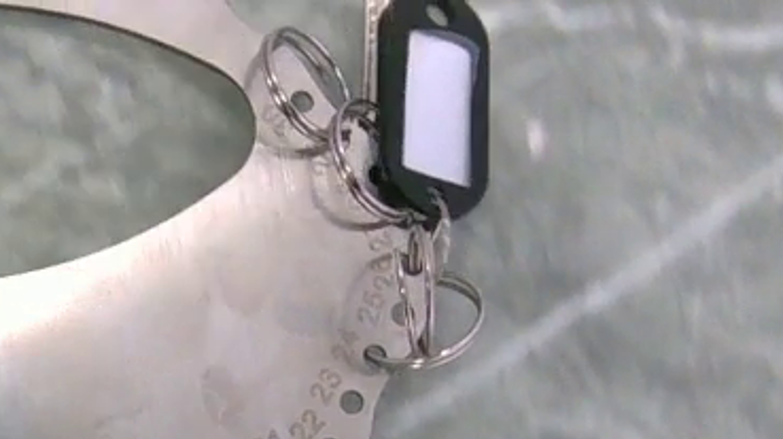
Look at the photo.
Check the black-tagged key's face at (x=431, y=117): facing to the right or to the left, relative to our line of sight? to the right
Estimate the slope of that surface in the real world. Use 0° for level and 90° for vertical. 10 degrees
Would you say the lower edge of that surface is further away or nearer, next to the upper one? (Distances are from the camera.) nearer
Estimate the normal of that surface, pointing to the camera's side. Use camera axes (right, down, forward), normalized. [0.55, -0.31, -0.77]
